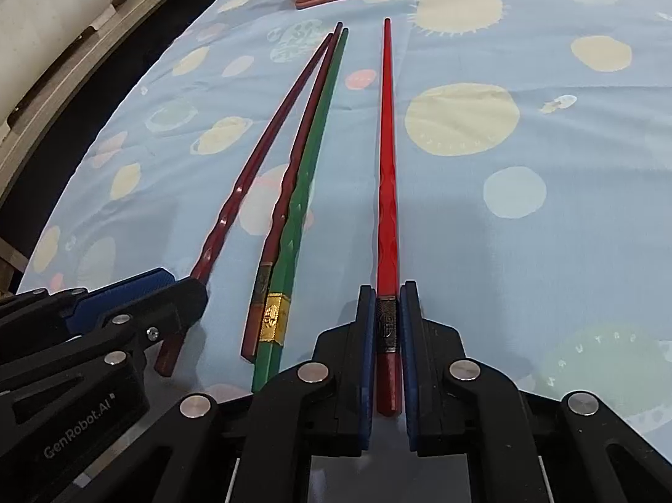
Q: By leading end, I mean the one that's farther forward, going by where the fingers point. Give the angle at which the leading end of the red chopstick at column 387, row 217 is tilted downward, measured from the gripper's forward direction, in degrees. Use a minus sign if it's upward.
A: -37
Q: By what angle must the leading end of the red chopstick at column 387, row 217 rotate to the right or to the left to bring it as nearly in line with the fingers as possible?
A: turn it 1° to the right
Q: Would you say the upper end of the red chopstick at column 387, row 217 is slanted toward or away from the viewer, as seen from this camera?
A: away from the viewer
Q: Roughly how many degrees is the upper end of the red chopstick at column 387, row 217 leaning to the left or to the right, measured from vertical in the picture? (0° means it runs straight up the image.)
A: 0°
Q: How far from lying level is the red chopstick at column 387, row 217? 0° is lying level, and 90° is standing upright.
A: 2°
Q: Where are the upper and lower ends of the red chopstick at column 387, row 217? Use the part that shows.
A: column 386, row 19 and column 388, row 416
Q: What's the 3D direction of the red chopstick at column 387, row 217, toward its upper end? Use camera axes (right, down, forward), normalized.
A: [0.07, -0.85, 0.51]
